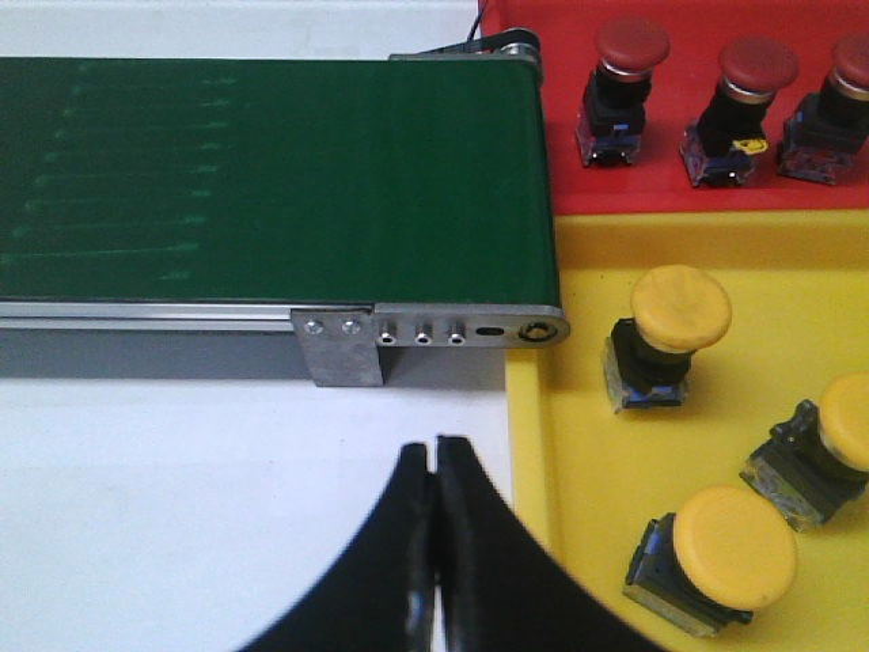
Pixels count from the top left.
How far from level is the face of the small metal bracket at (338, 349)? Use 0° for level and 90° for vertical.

89°

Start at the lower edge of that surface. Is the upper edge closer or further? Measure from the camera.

Closer

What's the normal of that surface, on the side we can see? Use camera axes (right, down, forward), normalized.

x=-0.02, y=0.87, z=-0.50

